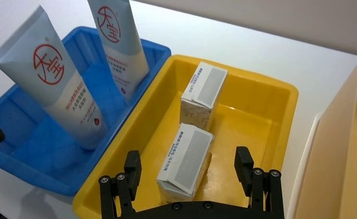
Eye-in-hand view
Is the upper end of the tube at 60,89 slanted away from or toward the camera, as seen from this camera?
toward

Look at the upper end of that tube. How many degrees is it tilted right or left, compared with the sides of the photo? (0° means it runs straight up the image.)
38 degrees left

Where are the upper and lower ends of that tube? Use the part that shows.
5,18 and 102,143

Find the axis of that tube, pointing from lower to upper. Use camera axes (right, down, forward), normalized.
x=-0.13, y=-0.65, z=-0.75

